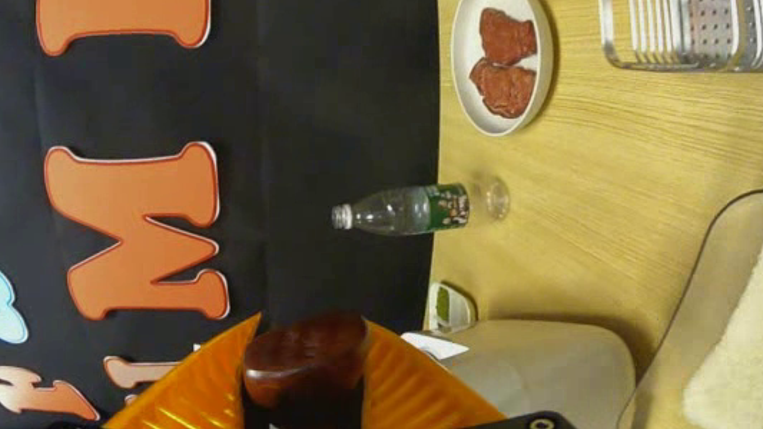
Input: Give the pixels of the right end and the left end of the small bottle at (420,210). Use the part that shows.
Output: (509,198) and (331,219)
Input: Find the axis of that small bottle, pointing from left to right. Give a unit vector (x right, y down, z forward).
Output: (0.96, -0.11, 0.24)
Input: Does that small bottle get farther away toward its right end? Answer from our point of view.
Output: yes
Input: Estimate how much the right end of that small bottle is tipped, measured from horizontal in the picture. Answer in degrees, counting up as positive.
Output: 7
